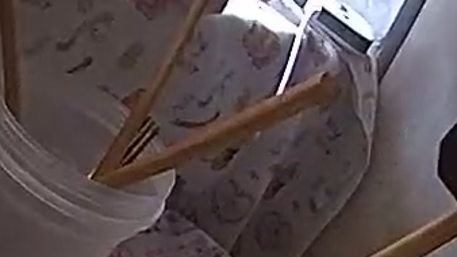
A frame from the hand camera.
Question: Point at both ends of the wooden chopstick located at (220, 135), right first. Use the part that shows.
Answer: (336, 79) and (99, 184)

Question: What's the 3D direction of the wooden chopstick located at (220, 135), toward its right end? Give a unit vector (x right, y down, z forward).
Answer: x=0.68, y=-0.26, z=-0.68

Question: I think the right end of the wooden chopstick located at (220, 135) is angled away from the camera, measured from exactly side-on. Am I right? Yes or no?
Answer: No.

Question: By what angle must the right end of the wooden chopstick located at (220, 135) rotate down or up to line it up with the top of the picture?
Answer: Turn it down by 24 degrees.

